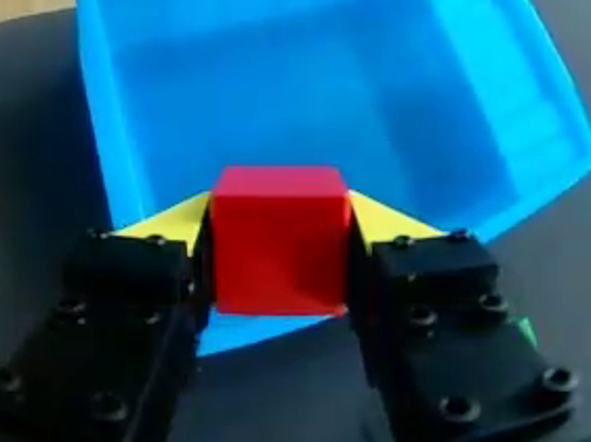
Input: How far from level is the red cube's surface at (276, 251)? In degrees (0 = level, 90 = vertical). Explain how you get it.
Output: Normal (right, down, forward): [0.04, 0.42, -0.90]
Up: [0.17, -0.08, -0.98]
Result: 30°
